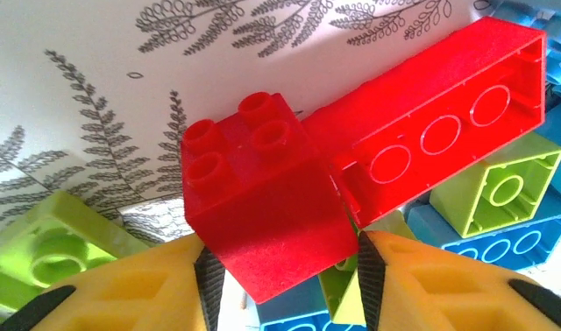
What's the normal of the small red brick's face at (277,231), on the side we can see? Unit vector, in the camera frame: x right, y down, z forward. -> [0.21, 0.58, -0.79]
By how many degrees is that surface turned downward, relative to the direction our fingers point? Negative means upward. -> 3
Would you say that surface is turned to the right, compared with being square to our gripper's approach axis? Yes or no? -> yes
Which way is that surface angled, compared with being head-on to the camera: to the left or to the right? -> right
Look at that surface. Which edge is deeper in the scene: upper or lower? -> lower
